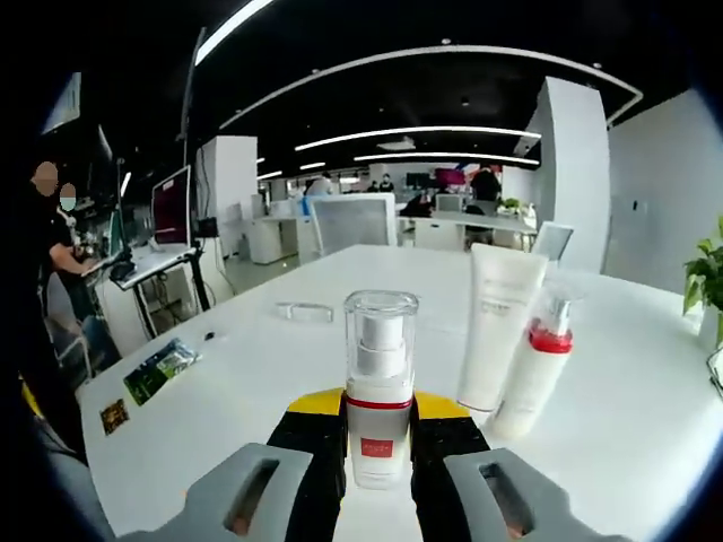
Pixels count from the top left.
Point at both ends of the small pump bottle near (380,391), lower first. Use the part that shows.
(374,488) and (385,291)
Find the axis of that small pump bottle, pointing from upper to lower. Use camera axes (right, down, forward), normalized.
(-0.03, 1.00, 0.04)
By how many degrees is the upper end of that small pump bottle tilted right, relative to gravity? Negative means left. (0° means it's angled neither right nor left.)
3
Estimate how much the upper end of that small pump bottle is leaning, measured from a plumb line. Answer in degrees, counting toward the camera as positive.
-16
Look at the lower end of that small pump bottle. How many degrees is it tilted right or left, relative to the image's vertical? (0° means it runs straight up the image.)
3 degrees left
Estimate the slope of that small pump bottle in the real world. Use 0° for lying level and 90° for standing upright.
74 degrees
